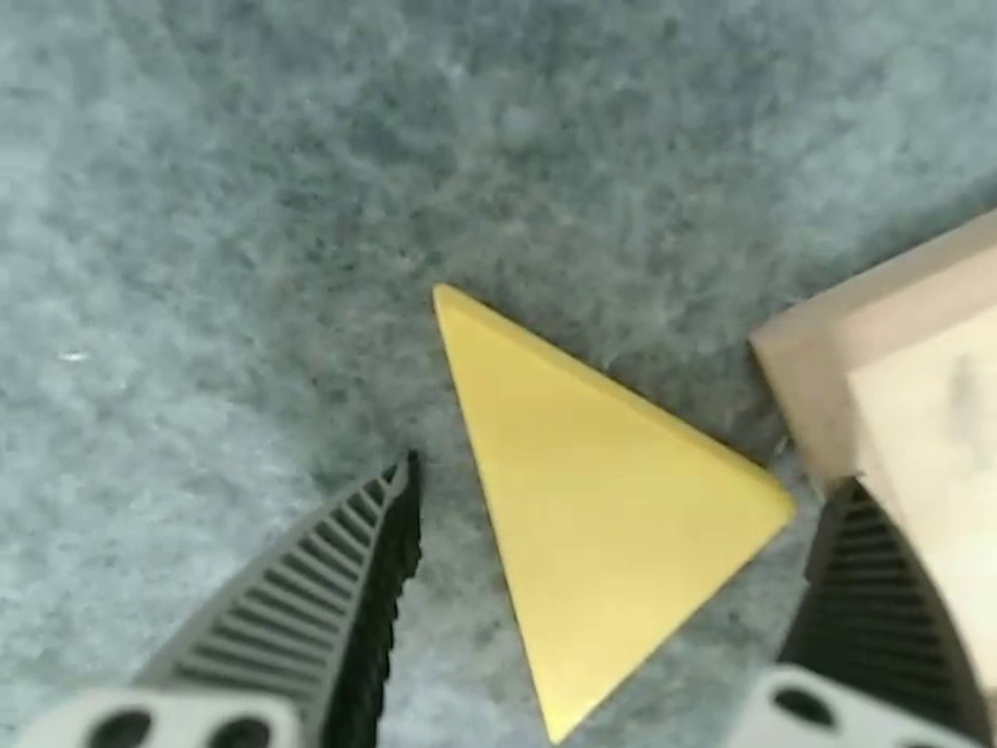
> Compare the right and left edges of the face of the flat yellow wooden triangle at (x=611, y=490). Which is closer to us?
Left
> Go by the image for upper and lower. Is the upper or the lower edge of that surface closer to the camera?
Upper
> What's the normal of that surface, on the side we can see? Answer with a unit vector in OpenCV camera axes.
(0.09, 0.29, -0.95)
